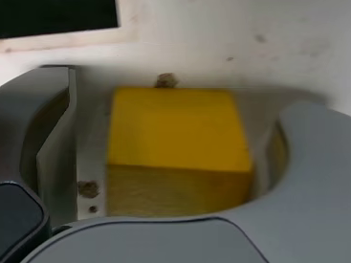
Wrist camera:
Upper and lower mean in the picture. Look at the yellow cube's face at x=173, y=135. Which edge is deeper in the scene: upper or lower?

Upper.

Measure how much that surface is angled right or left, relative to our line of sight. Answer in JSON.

{"direction": "right", "degrees": 8}

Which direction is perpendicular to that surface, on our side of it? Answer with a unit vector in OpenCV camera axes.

x=0.09, y=-0.75, z=-0.65

